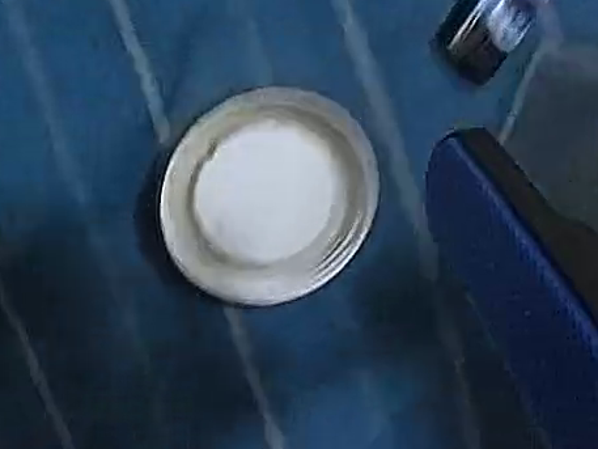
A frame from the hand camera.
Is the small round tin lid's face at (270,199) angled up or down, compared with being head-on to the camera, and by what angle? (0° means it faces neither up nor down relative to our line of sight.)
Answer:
down by 13°
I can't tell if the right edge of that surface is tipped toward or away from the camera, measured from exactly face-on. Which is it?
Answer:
away
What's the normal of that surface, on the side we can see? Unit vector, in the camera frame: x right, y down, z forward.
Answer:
(0.23, 0.26, -0.94)
